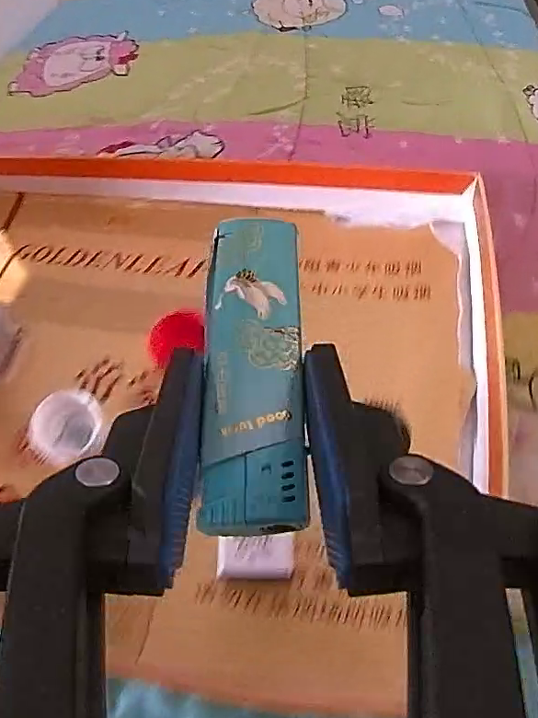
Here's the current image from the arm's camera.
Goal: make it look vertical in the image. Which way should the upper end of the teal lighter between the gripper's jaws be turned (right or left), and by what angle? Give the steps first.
Ends: upper column 249, row 219; lower column 253, row 536
Result: Turn it 1 degree right
